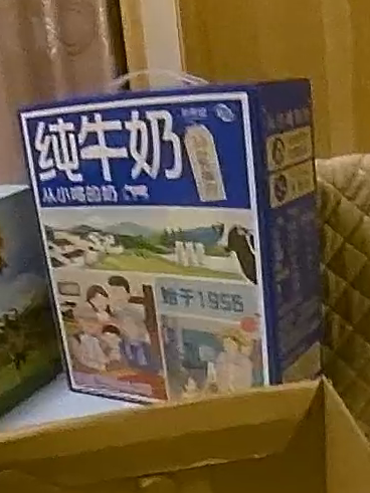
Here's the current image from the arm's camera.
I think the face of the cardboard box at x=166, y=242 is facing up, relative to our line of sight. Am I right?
nope
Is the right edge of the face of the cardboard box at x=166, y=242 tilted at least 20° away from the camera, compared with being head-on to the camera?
nope
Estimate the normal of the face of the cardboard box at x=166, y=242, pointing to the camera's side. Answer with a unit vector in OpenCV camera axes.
x=-0.53, y=0.28, z=-0.80
